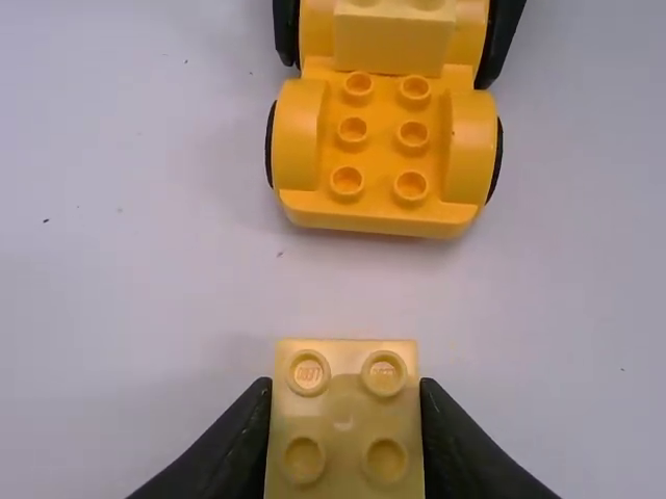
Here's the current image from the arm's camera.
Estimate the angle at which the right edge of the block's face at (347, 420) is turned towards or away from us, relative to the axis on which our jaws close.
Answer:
towards us by 2 degrees
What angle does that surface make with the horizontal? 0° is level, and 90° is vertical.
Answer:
2 degrees
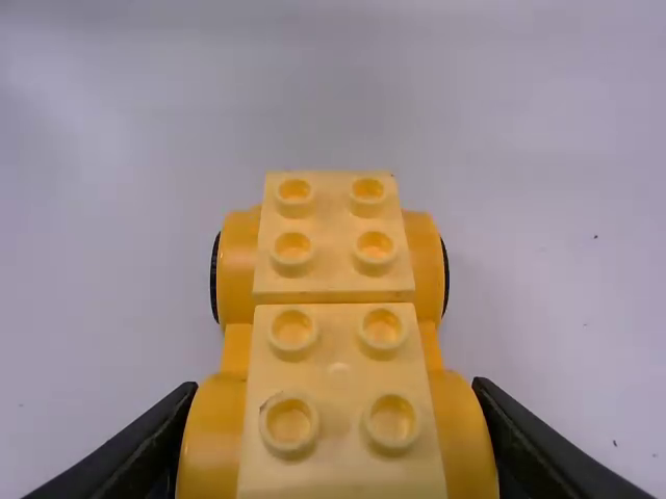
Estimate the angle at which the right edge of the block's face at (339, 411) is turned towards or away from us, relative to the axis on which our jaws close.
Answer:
away from us by 2 degrees
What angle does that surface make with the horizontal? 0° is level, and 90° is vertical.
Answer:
2 degrees
